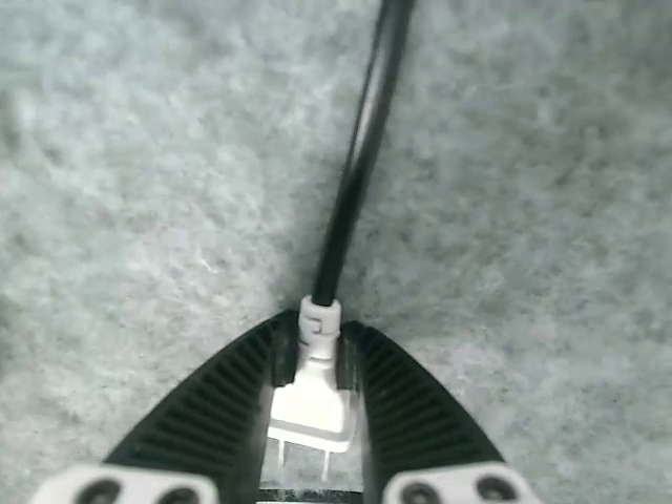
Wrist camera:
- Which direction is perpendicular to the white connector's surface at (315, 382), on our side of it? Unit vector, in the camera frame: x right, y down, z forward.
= x=-0.13, y=0.41, z=-0.90
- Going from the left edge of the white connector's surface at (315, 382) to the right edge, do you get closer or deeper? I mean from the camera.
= closer
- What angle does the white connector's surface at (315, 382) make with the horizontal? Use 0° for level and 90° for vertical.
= 9 degrees
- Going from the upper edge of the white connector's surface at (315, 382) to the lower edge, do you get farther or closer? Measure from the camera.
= farther
